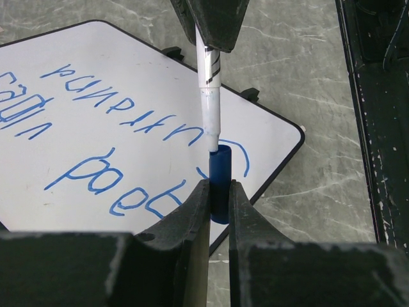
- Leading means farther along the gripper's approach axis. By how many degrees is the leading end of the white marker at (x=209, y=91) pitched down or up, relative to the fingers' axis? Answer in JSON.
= {"direction": "up", "degrees": 59}
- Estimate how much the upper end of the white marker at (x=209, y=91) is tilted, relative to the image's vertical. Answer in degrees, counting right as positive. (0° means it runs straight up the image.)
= -4
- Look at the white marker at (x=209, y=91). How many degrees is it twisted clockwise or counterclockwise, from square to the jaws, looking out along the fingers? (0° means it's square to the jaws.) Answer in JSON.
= {"direction": "counterclockwise", "degrees": 3}
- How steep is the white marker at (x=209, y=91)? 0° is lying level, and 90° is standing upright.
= 36 deg
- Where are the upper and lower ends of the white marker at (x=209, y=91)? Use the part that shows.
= (x=205, y=25) and (x=213, y=152)
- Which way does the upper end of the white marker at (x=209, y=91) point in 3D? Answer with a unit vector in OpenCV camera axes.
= [-0.07, -0.94, -0.33]
